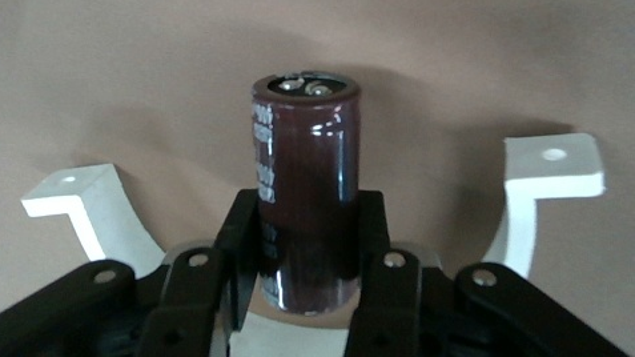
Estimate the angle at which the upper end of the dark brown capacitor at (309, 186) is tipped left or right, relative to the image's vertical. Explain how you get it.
Ends: upper (308, 72); lower (310, 314)
Result: 0°.
